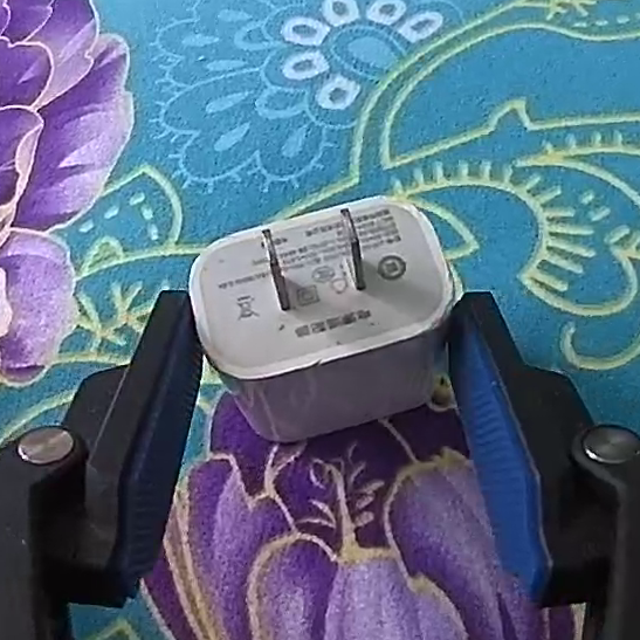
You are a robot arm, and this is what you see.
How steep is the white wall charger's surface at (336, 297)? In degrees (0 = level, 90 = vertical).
6 degrees

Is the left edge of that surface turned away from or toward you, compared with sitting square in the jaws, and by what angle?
5 degrees away

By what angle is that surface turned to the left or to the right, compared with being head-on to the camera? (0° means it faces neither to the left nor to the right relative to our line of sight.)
4 degrees left

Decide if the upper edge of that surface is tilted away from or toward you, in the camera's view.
Away

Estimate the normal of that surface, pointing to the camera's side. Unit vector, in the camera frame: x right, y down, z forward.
x=-0.09, y=-0.32, z=-0.94

